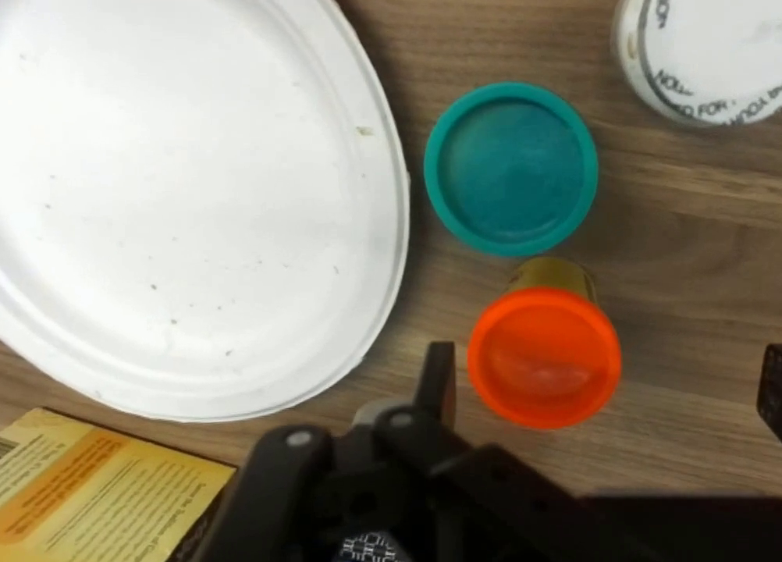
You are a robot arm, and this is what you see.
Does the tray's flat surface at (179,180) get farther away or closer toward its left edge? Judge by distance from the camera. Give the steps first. Normal (right, down, forward): [-0.29, 0.38, -0.88]
Result: Farther away
